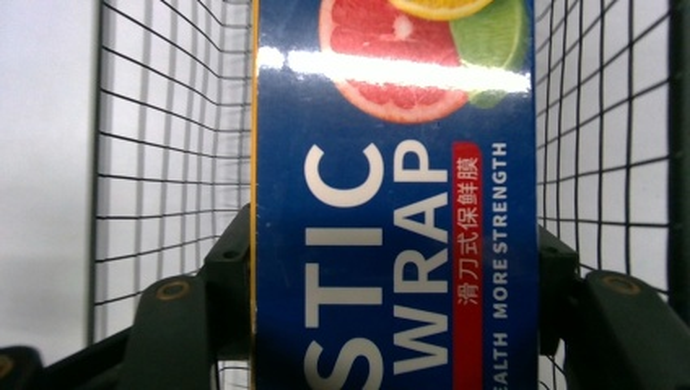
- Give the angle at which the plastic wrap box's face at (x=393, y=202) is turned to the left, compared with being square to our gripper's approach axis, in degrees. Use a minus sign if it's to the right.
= 2
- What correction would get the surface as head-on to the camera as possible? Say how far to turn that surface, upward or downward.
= turn it upward by 2 degrees
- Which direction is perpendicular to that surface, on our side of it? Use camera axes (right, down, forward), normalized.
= x=-0.02, y=0.01, z=-1.00
